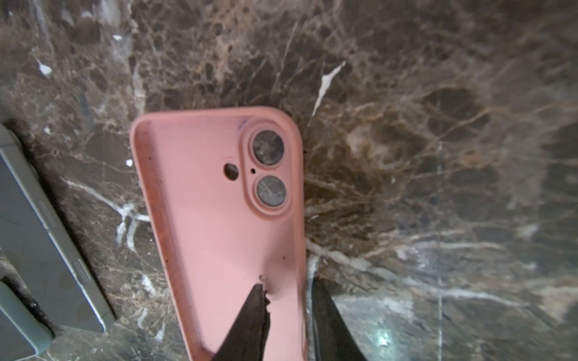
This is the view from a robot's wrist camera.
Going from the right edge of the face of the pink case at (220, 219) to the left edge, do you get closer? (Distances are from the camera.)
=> no
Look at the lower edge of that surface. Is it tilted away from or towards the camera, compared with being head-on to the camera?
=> away
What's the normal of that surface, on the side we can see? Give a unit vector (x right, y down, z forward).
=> (-0.23, 0.32, -0.92)
